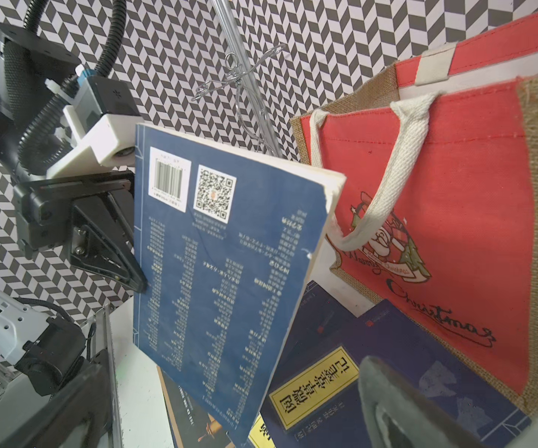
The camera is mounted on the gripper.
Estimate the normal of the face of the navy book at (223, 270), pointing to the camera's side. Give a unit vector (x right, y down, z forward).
[-0.35, 0.28, -0.90]
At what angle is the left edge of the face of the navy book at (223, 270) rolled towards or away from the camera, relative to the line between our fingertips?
32° away
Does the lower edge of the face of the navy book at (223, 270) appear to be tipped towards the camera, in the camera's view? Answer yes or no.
No
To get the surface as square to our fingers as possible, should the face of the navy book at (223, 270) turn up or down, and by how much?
Turn it 5° down
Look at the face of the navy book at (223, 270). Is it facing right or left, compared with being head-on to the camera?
Left
